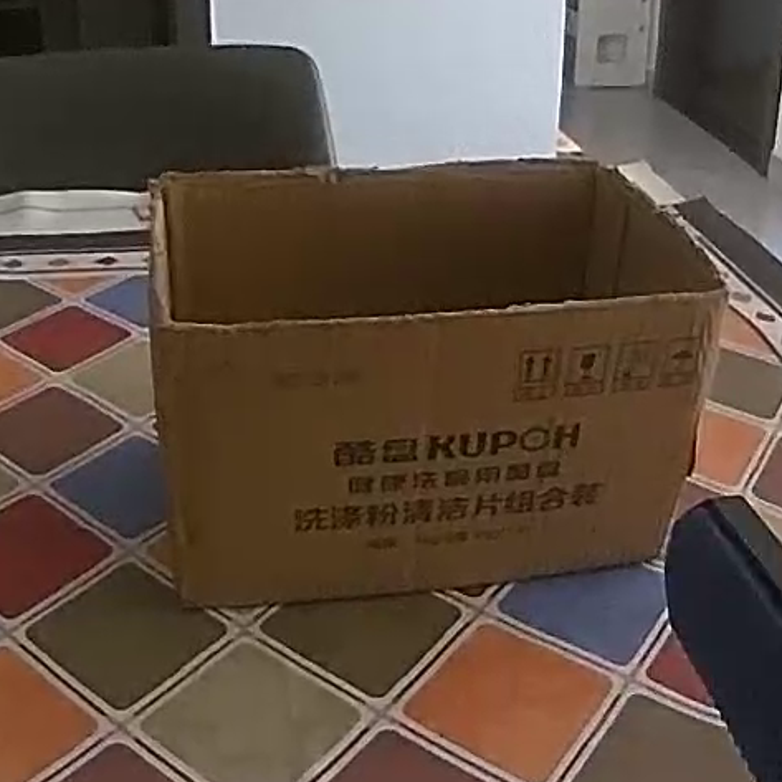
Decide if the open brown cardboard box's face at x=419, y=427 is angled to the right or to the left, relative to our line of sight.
Right.
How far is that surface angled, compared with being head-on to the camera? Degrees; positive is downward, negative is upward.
38
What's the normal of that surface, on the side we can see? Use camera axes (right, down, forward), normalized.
x=0.18, y=0.58, z=-0.80
